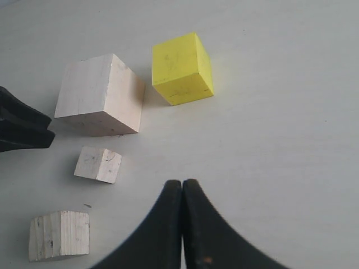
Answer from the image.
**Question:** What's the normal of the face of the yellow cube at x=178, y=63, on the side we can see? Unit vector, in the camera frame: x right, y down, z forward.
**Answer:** x=-0.40, y=-0.32, z=-0.86

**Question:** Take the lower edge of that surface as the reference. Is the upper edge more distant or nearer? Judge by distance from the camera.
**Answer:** More distant

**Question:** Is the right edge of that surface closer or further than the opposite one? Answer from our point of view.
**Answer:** Closer

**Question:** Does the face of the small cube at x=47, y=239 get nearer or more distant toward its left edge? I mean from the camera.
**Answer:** More distant

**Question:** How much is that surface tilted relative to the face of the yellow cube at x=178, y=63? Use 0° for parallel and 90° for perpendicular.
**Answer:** 1 degree

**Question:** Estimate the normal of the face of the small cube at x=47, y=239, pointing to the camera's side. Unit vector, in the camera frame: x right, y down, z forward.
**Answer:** x=-0.40, y=-0.30, z=-0.87

